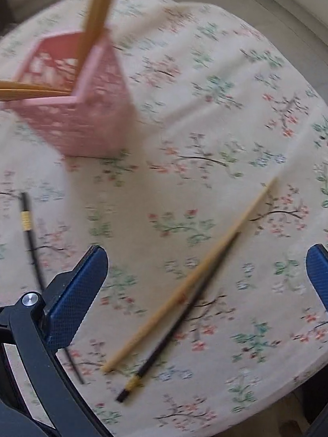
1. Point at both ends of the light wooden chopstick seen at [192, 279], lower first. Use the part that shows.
[103, 371] and [274, 178]
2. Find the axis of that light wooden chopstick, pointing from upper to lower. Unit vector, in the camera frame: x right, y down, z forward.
[-0.67, 0.74, -0.05]
